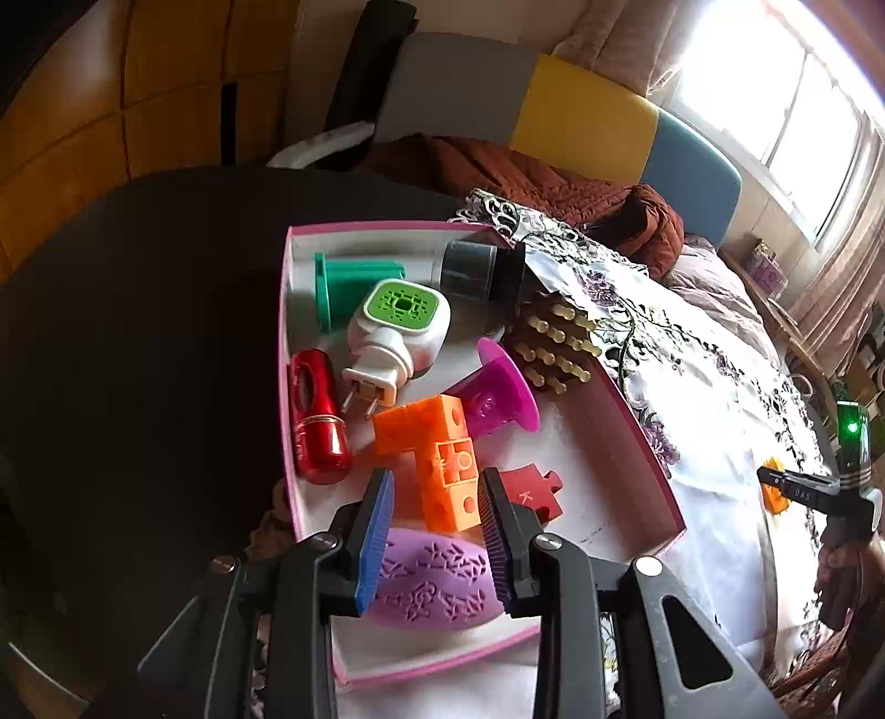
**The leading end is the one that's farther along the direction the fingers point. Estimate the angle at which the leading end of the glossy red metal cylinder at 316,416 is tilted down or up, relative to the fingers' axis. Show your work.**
Ends: upper 309,348; lower 326,484
Axis, lower to upper (right, down, forward): x=-0.31, y=-0.74, z=0.60
Fingers: x=-0.03, y=-0.19, z=0.98
Result: 40 degrees up

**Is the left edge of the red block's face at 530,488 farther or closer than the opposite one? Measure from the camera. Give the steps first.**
Normal (right, down, forward): x=0.23, y=-0.69, z=-0.69
Result: closer

